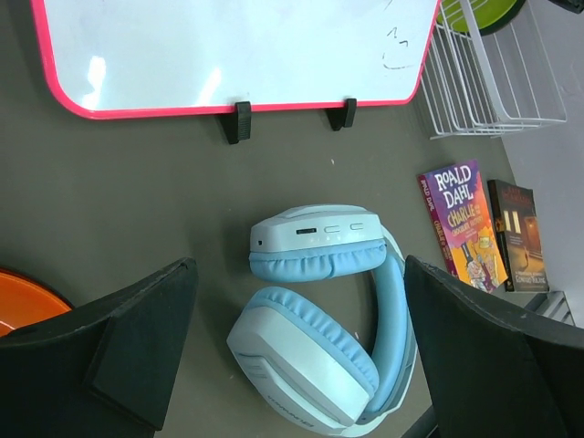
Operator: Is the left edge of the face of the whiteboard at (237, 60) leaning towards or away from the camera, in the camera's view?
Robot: Towards the camera
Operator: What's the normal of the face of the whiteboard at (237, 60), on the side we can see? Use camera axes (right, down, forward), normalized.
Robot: [0.67, 0.39, -0.63]
